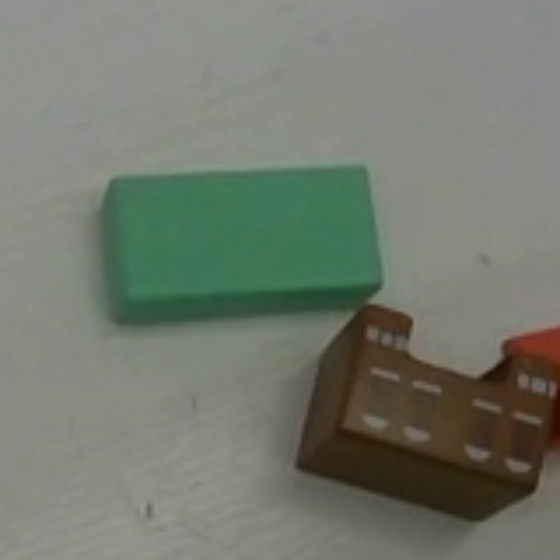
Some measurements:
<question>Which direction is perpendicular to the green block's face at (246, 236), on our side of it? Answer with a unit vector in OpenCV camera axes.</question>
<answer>(0.27, -0.36, -0.89)</answer>
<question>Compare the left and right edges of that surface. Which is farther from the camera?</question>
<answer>The right edge</answer>
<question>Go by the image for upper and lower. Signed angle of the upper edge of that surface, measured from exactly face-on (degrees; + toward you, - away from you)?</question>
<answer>-24</answer>
